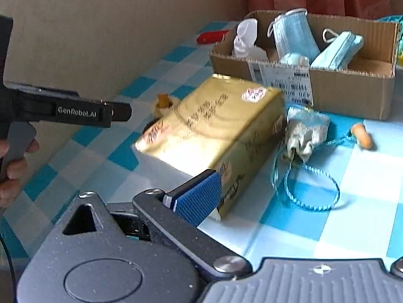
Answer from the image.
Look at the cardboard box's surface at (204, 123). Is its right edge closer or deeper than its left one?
Closer
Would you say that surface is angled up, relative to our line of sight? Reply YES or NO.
YES
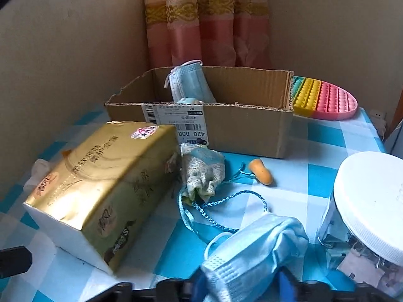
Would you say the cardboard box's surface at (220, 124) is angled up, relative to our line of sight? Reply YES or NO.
NO
